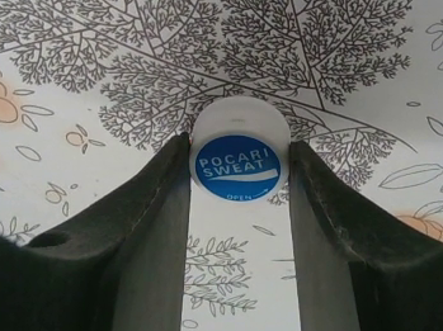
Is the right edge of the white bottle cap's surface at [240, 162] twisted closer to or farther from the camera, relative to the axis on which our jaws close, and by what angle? 3° farther.
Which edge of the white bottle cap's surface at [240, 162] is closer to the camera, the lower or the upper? Upper.
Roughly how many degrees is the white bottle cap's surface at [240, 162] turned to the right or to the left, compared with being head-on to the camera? 2° right.
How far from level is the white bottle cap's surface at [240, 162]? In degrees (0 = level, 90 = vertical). 9°.
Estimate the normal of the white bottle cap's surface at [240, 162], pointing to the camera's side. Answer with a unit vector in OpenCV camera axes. x=0.00, y=0.54, z=-0.84
